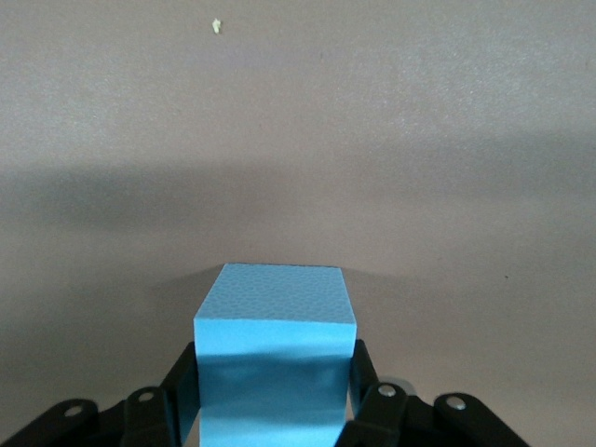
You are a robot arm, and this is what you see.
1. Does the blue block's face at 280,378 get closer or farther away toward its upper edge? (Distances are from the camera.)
closer
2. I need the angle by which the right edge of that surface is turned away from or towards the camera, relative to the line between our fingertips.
away from the camera by 1°
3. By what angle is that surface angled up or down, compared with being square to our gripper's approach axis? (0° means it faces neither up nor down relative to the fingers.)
down by 7°
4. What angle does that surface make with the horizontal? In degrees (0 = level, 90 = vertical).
1°
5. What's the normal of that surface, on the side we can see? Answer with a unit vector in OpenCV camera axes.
x=0.02, y=0.23, z=-0.97
